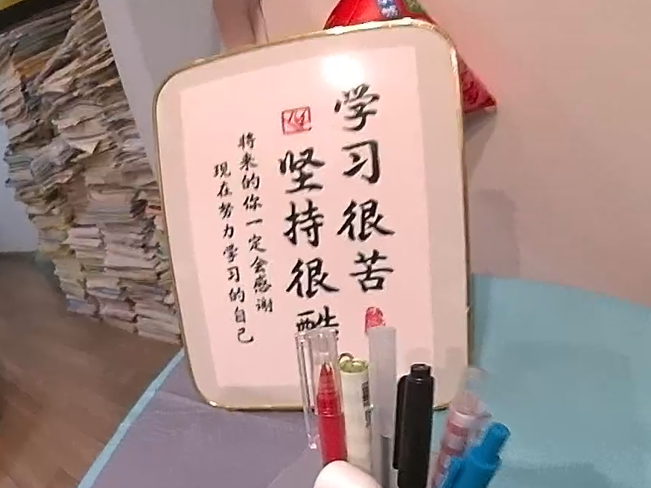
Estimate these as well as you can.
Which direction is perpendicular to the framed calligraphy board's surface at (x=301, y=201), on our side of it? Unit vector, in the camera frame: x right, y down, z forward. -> x=-0.25, y=0.10, z=-0.96
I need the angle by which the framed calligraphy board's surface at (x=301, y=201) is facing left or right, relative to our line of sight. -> left by 18°
